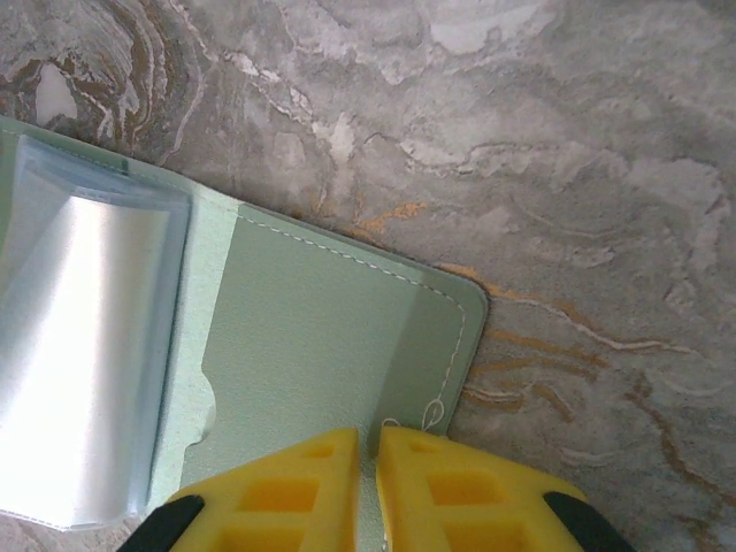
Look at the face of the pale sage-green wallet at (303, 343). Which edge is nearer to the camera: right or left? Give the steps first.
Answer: Normal (right, down, forward): (-0.39, 0.08, -0.92)
Result: The right edge
